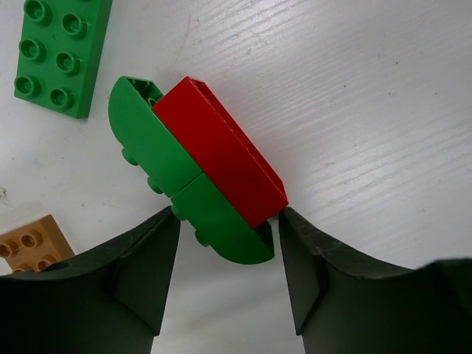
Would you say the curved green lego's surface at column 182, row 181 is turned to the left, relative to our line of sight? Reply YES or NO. YES
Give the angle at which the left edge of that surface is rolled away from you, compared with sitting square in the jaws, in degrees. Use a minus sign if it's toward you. 6
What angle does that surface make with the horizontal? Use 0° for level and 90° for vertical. 3 degrees
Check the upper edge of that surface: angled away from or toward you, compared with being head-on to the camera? toward me
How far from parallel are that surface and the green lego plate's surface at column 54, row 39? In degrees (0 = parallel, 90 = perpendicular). 5 degrees
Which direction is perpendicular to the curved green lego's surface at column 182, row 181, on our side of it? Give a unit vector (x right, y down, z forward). [-0.11, 0.26, -0.96]
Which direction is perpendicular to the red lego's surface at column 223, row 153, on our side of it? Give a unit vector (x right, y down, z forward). [-0.05, 0.20, -0.98]
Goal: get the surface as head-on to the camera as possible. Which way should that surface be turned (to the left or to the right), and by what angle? turn it to the right by 6 degrees
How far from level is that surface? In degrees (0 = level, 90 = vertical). 3 degrees
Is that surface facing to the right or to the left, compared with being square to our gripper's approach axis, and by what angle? to the left by 3 degrees
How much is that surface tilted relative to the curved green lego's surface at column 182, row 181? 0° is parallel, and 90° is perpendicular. 5 degrees
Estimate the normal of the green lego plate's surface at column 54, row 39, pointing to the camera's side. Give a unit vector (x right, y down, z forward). [-0.03, 0.24, -0.97]
